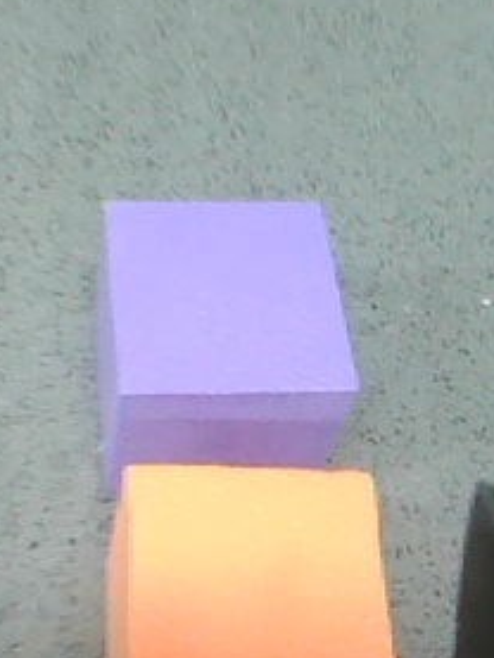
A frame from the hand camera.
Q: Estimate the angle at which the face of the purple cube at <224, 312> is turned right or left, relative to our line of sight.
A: Right by 10°
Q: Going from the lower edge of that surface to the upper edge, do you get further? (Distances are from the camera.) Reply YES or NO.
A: YES
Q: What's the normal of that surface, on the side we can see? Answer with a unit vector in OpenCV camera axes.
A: (0.16, -0.54, -0.82)
